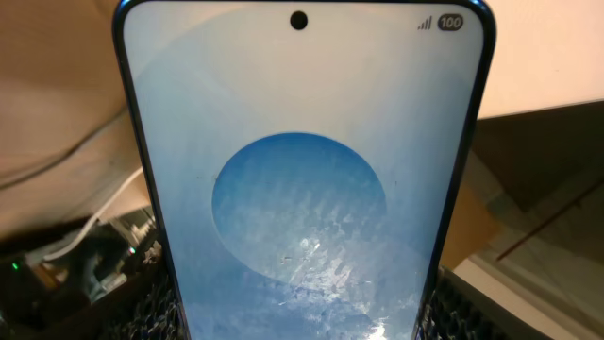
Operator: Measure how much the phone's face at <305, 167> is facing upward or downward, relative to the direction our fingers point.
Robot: 3° up
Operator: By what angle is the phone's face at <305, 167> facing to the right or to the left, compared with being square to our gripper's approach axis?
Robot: 2° left
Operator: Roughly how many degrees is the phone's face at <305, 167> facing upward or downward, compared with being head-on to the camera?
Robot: 23° down
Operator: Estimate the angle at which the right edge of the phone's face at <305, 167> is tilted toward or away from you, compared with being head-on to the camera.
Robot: 2° toward
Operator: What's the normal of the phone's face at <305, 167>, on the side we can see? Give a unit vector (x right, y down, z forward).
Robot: (-0.04, 0.40, -0.92)
